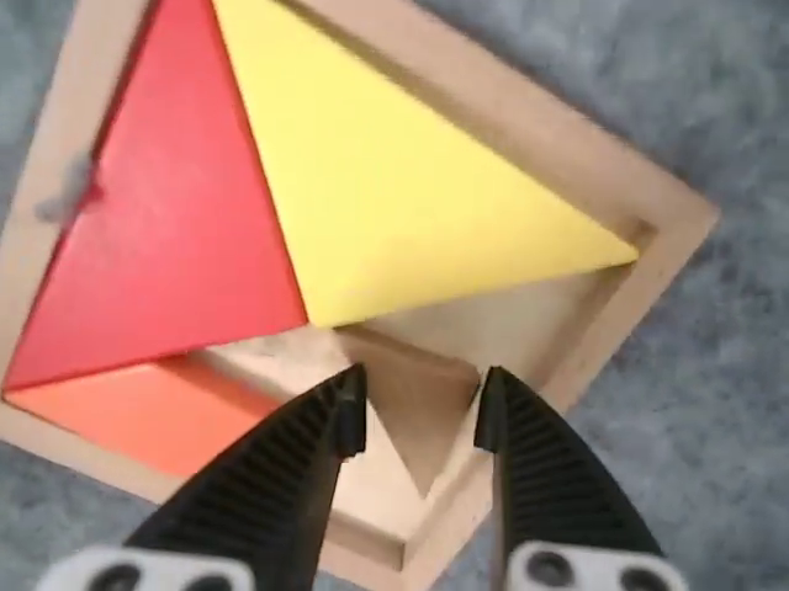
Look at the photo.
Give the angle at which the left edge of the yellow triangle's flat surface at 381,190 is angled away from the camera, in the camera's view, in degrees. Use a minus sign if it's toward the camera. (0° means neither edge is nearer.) 3
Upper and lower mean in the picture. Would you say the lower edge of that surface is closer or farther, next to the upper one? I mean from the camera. Farther.
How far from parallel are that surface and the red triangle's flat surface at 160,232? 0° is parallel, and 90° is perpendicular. 1°.
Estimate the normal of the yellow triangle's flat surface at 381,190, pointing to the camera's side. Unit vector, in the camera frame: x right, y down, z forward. [-0.03, 0.36, -0.93]
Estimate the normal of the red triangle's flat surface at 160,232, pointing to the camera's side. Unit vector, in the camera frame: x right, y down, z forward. [-0.02, 0.34, -0.94]
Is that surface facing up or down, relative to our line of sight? Down.
